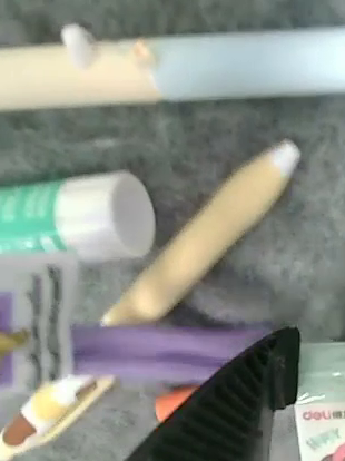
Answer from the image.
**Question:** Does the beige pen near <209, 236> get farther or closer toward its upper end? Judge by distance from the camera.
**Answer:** Closer

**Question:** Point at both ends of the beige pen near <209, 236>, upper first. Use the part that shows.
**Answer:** <296, 146> and <114, 334>

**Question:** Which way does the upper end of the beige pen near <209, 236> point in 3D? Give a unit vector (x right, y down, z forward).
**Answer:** (0.58, -0.66, -0.48)

